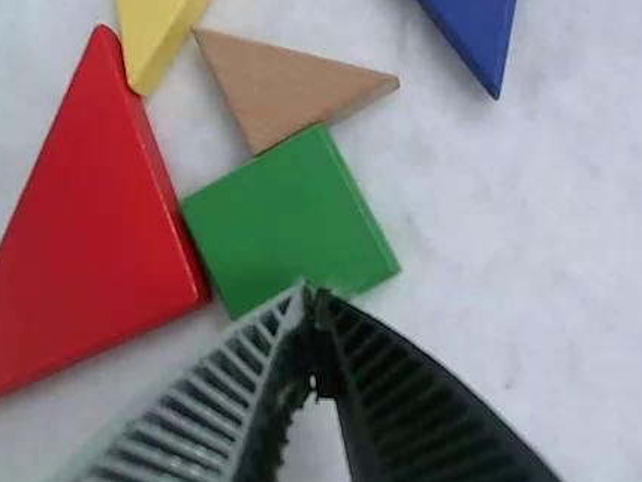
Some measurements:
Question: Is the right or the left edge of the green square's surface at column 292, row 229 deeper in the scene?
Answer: Left.

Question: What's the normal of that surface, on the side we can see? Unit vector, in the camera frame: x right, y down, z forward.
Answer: (-0.25, -0.05, -0.97)

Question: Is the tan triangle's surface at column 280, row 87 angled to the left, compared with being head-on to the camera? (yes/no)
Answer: Yes.

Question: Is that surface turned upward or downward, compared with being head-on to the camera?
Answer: Up.

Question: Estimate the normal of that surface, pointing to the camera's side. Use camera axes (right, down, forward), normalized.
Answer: (-0.16, -0.17, -0.97)

